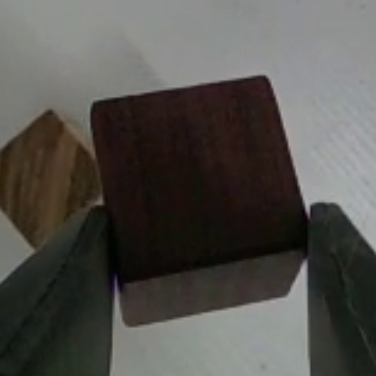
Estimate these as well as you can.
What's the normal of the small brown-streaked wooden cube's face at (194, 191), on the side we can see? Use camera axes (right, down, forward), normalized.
(0.05, -0.29, -0.96)

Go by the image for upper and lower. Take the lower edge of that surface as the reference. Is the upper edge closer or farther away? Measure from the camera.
farther away

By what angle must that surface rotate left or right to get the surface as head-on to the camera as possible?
turn it left by 3 degrees

